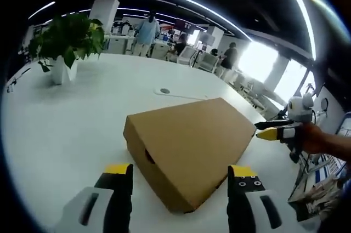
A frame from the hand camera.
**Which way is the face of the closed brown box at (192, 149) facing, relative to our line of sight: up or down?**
up

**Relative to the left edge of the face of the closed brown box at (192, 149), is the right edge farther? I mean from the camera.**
yes

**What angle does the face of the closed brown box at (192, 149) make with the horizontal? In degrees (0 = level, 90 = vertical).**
1 degree

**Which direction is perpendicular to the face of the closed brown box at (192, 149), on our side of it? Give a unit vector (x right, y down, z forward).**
[0.29, -0.75, -0.60]

